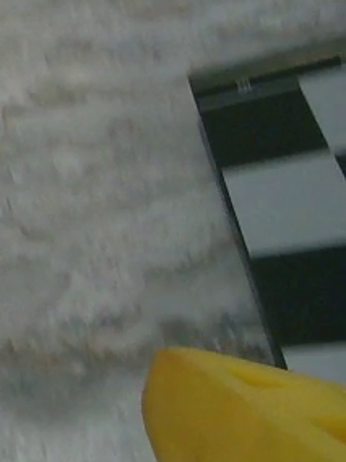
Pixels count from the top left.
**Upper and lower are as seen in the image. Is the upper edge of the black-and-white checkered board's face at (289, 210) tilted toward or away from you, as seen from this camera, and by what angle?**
30 degrees away.

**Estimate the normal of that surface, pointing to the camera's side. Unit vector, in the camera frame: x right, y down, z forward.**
[-0.14, -0.48, -0.87]

